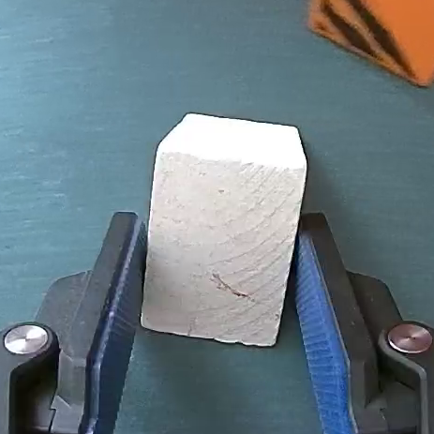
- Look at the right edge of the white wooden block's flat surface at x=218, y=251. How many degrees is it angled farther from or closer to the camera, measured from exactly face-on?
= closer to the camera by 6 degrees
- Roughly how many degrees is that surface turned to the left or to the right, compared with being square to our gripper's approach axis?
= to the left by 6 degrees
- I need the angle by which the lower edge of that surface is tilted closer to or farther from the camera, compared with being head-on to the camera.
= farther from the camera by 25 degrees
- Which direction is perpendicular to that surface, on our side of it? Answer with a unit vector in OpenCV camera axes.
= (-0.10, 0.36, -0.93)
